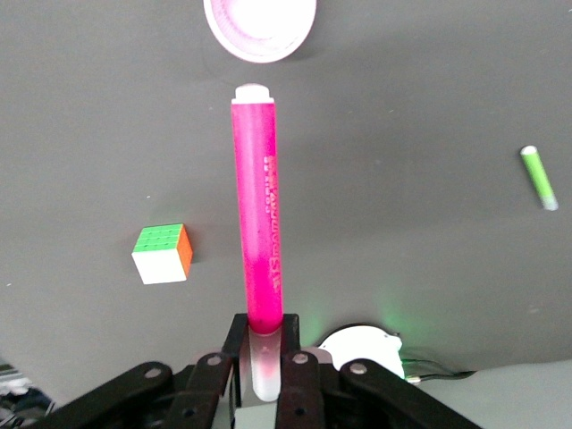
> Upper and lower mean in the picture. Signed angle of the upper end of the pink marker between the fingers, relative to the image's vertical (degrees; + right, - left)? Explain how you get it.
Ends: upper (249,84); lower (267,333)
Result: -4
